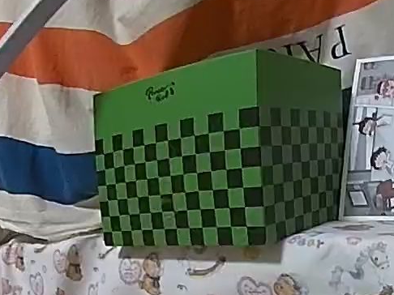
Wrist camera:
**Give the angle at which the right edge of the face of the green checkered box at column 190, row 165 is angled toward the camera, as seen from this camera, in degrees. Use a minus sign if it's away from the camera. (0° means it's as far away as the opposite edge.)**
41

